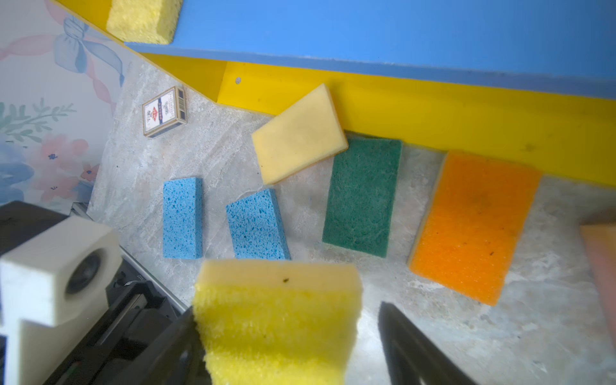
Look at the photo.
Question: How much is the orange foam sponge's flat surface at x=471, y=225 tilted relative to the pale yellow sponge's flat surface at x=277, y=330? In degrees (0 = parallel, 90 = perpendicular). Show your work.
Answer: Normal (right, down, forward): x=-0.35, y=-0.10, z=-0.93
Other normal: x=0.05, y=0.25, z=-0.97
Result: 31°

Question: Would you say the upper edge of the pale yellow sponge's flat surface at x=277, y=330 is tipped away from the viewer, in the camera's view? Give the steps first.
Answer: Normal (right, down, forward): x=0.05, y=0.25, z=-0.97
Result: no

